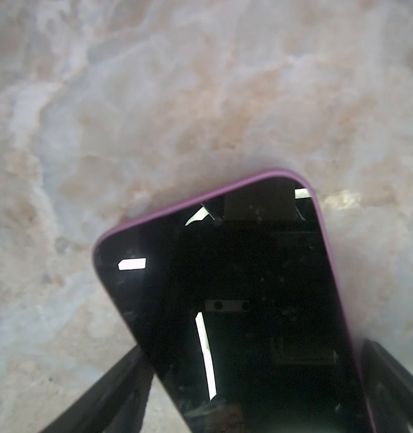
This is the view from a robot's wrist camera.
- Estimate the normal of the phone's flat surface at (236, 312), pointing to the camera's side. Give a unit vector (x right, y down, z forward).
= [-0.21, 0.25, -0.94]
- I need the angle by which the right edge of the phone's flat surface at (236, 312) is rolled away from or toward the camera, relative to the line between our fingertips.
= Toward by 1 degree
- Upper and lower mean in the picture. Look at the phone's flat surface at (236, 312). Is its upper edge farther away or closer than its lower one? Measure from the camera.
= Closer
